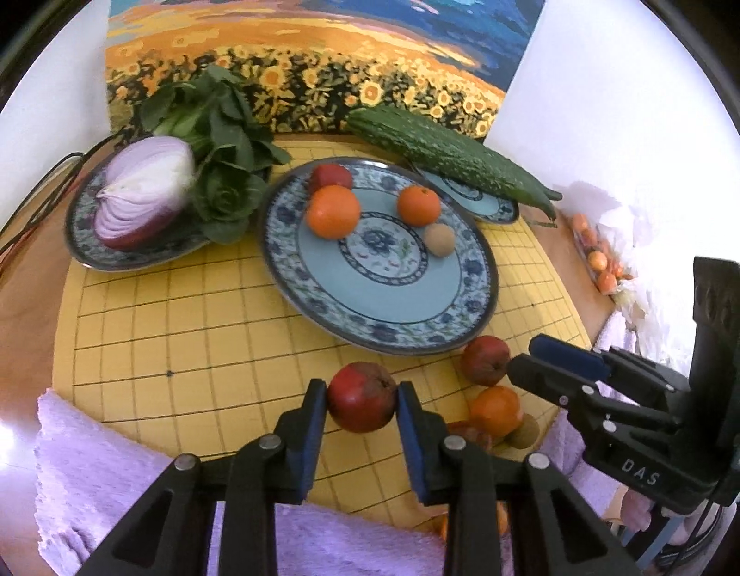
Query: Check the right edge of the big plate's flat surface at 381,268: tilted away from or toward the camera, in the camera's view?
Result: Away
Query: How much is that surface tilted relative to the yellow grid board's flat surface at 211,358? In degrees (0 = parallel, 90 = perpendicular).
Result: 0°
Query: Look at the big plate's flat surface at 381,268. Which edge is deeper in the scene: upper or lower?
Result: Upper
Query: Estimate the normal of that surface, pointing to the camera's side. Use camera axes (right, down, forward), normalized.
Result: [0.31, -0.53, -0.79]
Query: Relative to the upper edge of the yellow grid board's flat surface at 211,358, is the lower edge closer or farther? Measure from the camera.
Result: Closer
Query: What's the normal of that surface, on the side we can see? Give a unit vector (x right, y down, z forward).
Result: [0.31, -0.52, -0.79]
